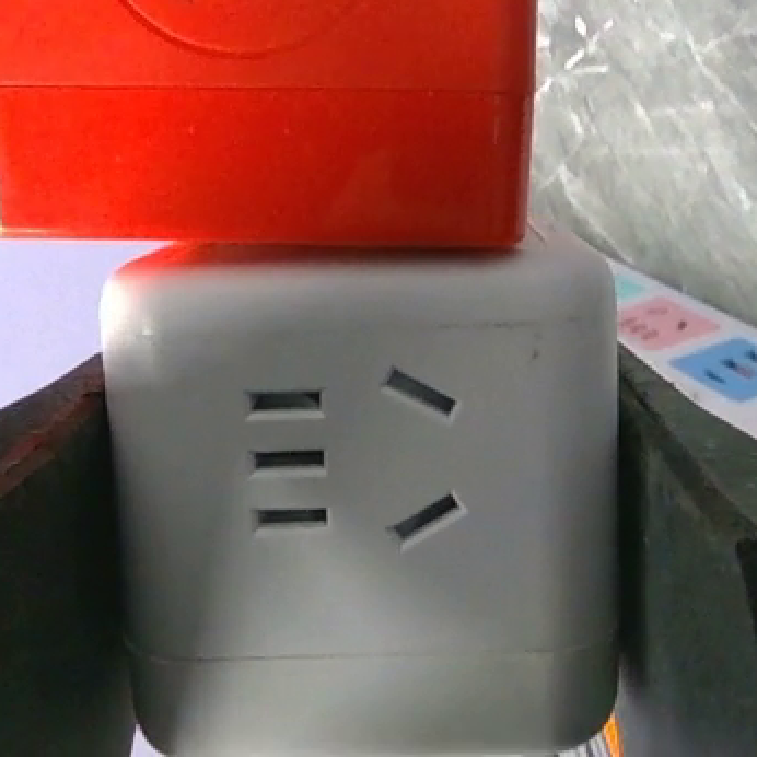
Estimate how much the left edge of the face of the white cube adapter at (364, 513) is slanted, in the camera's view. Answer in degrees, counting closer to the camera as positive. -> -3
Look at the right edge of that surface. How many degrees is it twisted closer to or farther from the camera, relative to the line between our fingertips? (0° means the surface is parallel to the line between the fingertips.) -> Farther from the camera by 1°.
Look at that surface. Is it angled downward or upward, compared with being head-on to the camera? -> Downward.
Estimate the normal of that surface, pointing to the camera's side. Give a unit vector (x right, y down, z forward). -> (-0.04, 0.23, -0.97)
